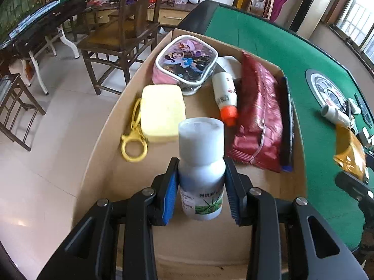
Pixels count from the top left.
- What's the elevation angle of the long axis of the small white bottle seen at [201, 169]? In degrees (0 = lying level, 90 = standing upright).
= 41 degrees
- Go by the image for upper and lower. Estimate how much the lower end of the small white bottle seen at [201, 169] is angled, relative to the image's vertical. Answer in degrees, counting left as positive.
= 1
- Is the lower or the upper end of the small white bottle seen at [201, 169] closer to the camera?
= the upper end
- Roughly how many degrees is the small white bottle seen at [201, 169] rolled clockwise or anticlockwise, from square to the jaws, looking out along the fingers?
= 1 degree clockwise
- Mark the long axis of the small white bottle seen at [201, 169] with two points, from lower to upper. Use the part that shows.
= [199, 220] and [202, 117]
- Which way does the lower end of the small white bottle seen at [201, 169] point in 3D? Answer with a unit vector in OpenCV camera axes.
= x=0.00, y=0.96, z=0.29
